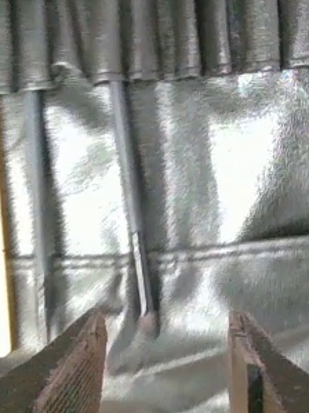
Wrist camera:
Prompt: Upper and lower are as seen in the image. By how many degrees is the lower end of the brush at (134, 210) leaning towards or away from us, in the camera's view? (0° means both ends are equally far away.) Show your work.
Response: Ends: lower (151, 336); upper (117, 80)
Axis, upper to lower (right, down, forward): (0.13, 0.99, 0.00)
Result: 0 deg.

